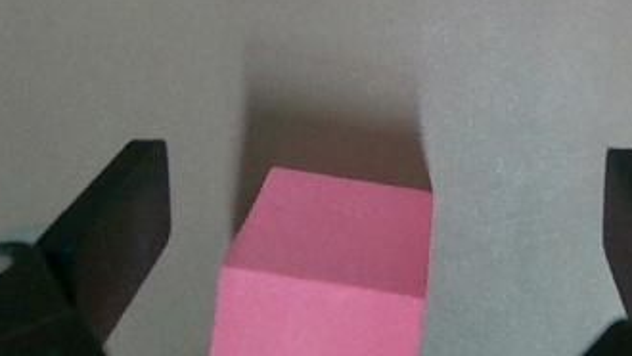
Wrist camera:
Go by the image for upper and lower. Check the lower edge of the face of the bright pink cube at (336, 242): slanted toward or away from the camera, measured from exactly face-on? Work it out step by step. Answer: Normal (right, down, forward): x=0.10, y=-0.86, z=-0.50
Result: toward
